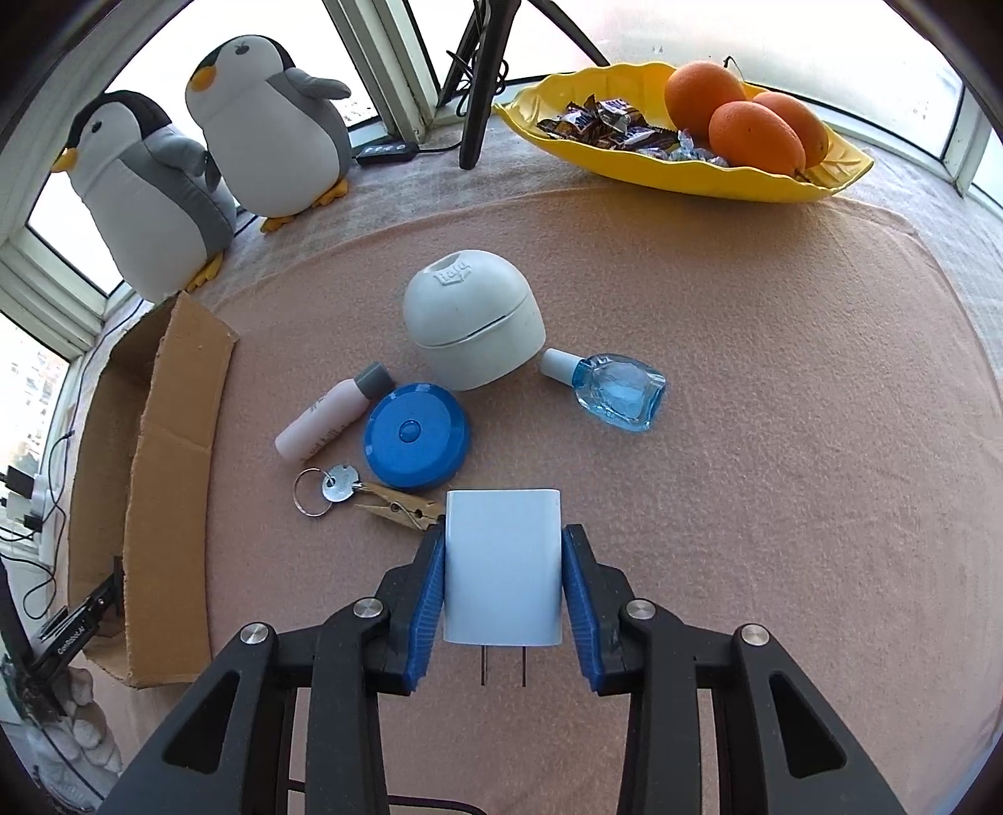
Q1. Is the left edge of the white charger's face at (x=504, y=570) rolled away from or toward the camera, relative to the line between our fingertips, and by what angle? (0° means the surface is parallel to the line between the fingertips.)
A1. Away from the camera by 6 degrees.

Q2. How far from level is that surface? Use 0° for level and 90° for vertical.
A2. 7 degrees.

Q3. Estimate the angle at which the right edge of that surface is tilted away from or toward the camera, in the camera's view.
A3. Toward the camera by 5 degrees.

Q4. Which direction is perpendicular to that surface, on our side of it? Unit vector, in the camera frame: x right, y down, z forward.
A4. x=-0.10, y=-0.35, z=-0.93

